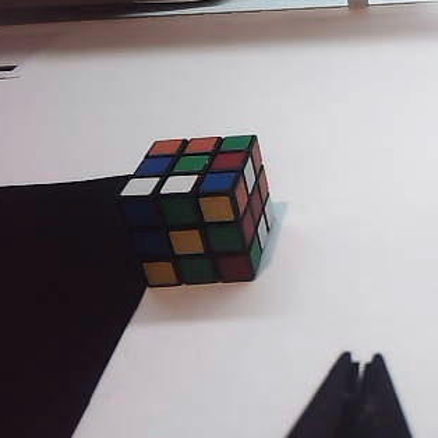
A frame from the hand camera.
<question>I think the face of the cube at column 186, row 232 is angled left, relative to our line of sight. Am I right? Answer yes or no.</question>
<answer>Yes.</answer>
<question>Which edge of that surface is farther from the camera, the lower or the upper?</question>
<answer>Lower.</answer>
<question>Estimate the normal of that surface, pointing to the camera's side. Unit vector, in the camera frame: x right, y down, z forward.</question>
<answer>x=-0.23, y=0.60, z=-0.77</answer>
